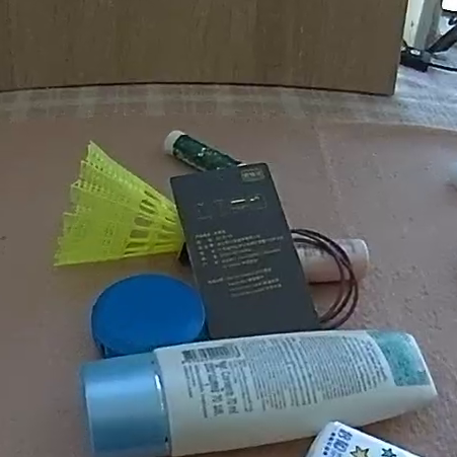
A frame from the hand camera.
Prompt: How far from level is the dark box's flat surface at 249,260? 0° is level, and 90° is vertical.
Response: 23°

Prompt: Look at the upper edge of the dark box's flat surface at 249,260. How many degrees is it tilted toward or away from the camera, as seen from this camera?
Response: 23° away from the camera

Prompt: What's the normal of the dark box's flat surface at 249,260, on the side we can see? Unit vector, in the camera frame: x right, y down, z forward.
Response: x=0.07, y=-0.44, z=-0.89

